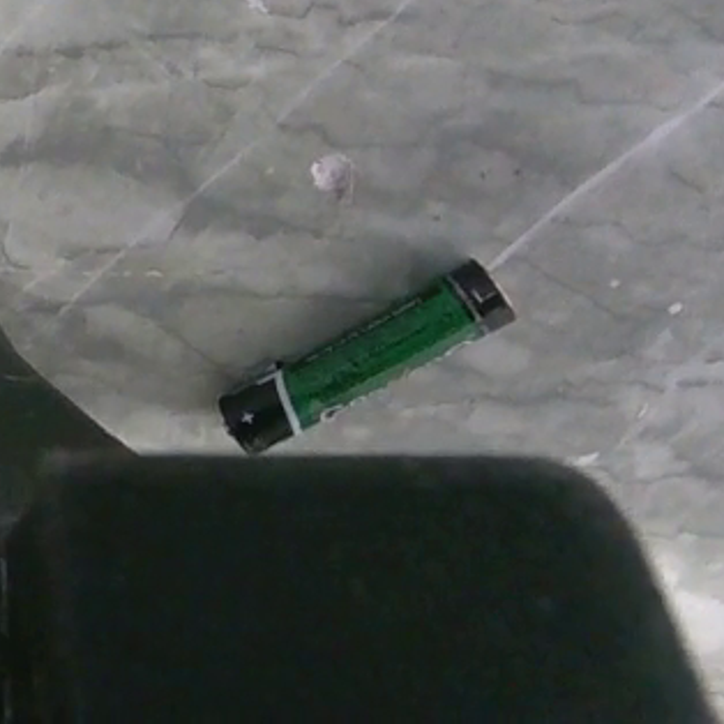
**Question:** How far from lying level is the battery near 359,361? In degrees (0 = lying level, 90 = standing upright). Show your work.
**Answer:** Ends: right 498,287; left 227,431
Axis, left to right (right, down, forward): x=0.86, y=-0.50, z=-0.06
Up: x=0.27, y=0.55, z=-0.79
Result: 0 deg

